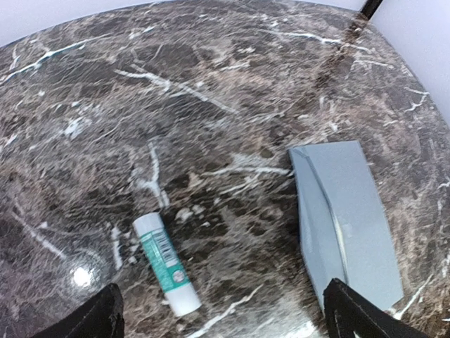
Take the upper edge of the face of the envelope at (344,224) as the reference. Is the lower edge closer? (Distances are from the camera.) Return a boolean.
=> True
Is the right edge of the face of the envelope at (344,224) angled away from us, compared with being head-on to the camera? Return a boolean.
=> True
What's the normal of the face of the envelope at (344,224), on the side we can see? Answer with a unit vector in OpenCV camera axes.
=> (0.18, -0.39, -0.90)
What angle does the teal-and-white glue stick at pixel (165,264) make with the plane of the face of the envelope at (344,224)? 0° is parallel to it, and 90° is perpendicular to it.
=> 2 degrees.
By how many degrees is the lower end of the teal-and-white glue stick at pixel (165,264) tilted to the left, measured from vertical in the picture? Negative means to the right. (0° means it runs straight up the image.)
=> -25
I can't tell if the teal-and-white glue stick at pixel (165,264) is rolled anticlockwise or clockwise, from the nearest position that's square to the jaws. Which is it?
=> Anticlockwise.
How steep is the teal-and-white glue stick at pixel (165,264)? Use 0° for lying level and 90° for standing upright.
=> 2 degrees.
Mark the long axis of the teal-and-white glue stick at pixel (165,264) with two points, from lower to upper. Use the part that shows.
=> (190,312) and (143,215)
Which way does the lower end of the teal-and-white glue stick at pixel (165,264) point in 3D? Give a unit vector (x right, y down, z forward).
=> (0.45, 0.86, -0.25)
